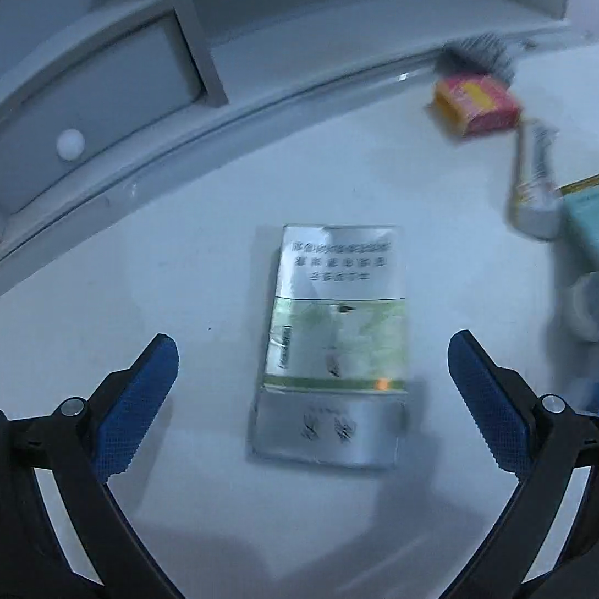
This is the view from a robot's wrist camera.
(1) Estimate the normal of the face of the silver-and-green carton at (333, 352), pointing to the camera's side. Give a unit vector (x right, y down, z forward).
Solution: (-0.16, -0.40, -0.90)
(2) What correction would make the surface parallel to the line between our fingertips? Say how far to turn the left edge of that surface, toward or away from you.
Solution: Turn it toward me by 9 degrees
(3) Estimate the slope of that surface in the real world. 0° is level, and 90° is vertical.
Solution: 1 degree
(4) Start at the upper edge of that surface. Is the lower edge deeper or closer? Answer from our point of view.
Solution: Closer
